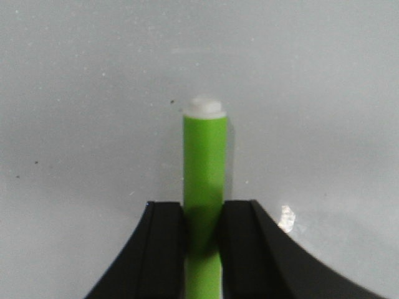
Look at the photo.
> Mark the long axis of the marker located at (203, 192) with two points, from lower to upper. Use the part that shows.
(202, 298) and (204, 97)
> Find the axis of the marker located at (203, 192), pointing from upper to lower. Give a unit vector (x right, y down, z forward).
(0.00, 0.94, 0.35)
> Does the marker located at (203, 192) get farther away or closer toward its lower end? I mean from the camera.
farther away
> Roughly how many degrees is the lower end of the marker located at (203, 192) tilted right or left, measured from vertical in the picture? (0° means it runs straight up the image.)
1 degree left
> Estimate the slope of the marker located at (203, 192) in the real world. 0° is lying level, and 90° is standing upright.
5 degrees
